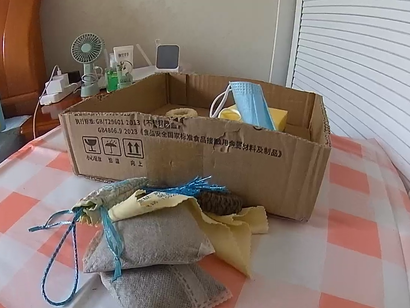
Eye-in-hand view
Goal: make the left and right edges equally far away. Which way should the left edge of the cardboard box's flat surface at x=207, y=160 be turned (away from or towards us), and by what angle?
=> turn it towards us by 19 degrees
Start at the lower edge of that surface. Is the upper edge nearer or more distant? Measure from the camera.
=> nearer
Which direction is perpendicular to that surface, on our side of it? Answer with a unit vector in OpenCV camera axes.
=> (-0.31, 0.41, -0.86)
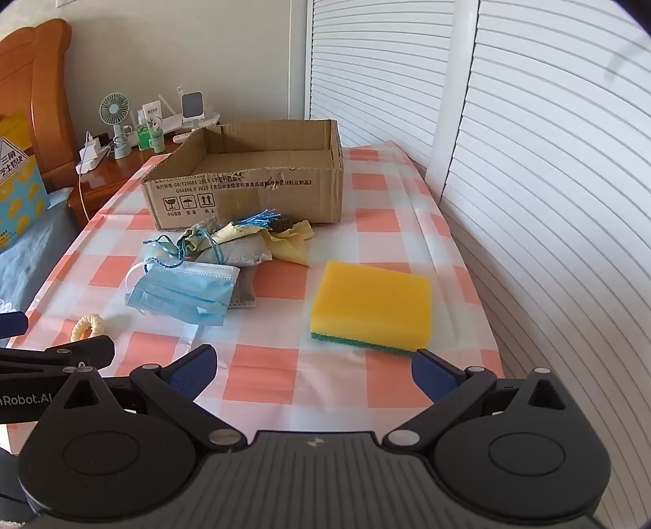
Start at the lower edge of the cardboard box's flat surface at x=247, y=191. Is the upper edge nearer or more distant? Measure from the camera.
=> nearer
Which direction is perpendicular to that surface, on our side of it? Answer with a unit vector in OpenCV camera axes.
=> (0.03, 0.67, -0.74)
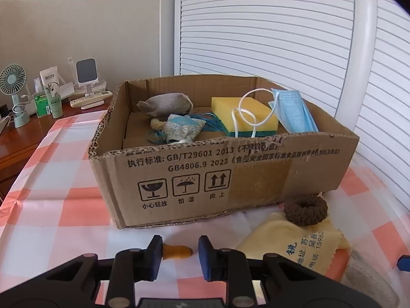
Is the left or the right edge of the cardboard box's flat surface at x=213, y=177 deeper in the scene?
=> right
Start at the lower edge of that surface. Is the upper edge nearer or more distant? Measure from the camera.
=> nearer
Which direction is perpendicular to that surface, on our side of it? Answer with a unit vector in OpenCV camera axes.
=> (0.27, 0.54, -0.80)
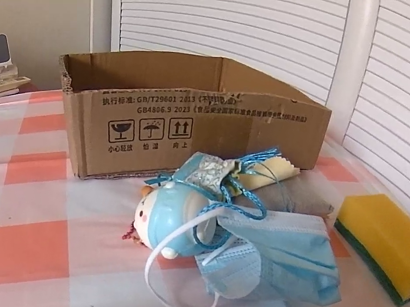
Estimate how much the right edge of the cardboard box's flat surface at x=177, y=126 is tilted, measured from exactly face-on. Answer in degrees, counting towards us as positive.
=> -21
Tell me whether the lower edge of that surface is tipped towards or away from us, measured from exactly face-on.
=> away
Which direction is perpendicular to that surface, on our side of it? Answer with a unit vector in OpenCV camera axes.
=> (0.39, 0.46, -0.80)
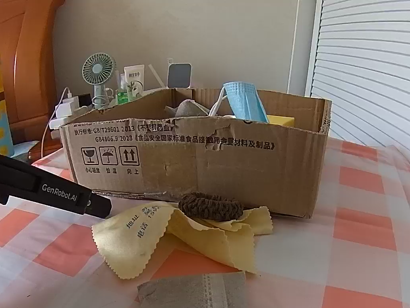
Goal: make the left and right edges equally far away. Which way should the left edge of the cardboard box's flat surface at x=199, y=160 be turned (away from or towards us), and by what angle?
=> turn it towards us by 23 degrees
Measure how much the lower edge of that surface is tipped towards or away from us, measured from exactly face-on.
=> away by 22 degrees
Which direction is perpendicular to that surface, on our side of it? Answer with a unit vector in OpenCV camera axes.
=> (-0.35, 0.33, -0.88)
